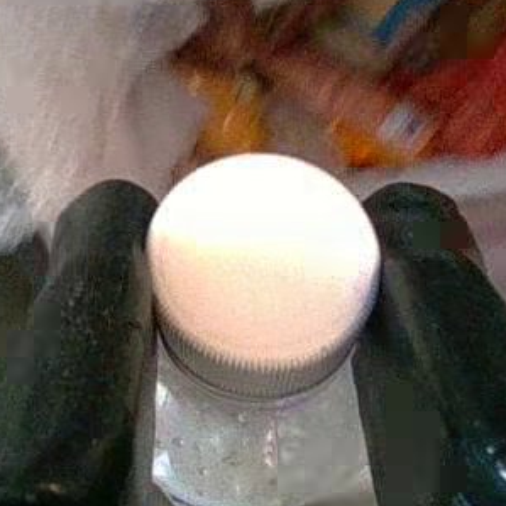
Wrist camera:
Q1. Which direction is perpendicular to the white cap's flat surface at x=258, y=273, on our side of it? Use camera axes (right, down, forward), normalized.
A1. (0.01, -0.39, -0.92)

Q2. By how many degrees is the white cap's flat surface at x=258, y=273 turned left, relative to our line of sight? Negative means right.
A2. -1

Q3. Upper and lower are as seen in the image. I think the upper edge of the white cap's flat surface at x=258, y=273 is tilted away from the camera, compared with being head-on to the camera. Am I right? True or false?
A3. True

